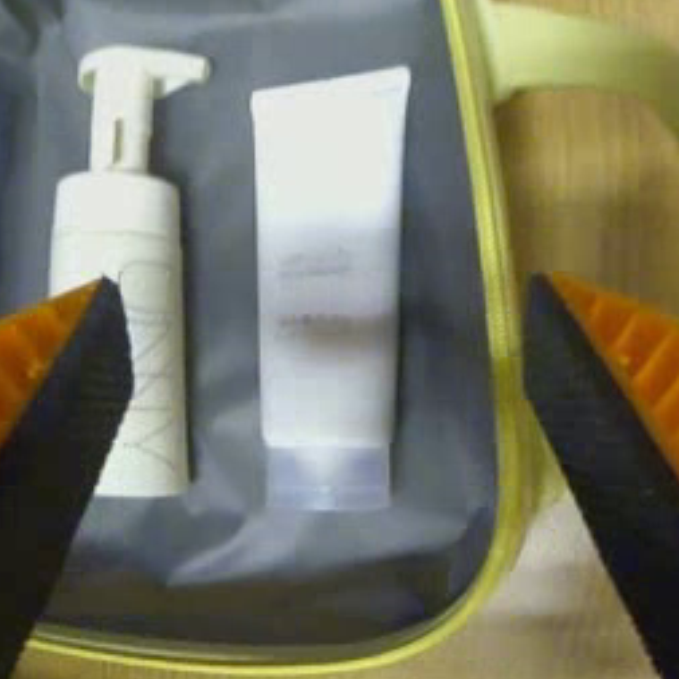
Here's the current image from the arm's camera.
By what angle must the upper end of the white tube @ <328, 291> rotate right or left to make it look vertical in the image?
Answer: 0°
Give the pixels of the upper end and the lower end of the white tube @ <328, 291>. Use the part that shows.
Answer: <327, 70> and <328, 508>
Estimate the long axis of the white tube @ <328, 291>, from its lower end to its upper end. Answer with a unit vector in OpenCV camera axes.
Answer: (-0.01, -1.00, 0.00)
